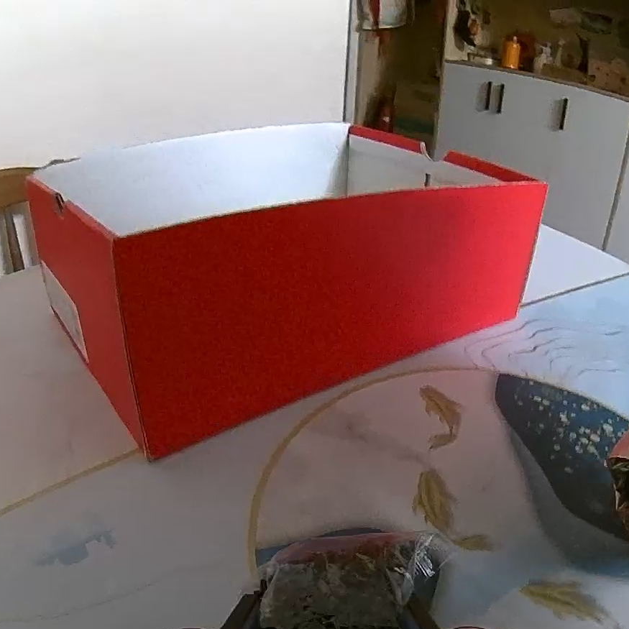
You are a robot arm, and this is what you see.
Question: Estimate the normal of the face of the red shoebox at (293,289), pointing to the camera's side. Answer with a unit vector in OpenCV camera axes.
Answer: x=0.58, y=0.43, z=-0.69

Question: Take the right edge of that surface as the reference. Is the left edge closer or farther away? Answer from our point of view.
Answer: Closer.

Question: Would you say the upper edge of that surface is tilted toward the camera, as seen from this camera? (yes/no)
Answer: Yes.

